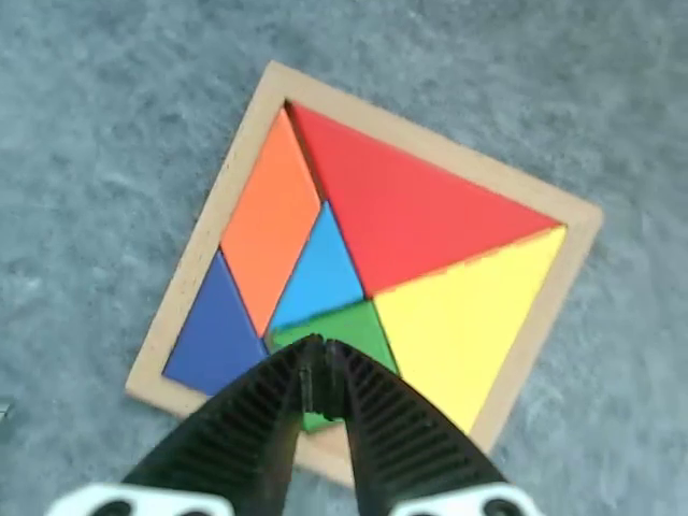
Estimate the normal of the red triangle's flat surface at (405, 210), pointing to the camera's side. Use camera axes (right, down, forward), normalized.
[0.00, 0.05, -1.00]

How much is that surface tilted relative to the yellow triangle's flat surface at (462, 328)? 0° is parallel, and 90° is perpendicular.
2°

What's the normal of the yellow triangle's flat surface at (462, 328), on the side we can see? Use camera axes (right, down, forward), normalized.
[0.02, 0.08, -1.00]

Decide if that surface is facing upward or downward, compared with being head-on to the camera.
down

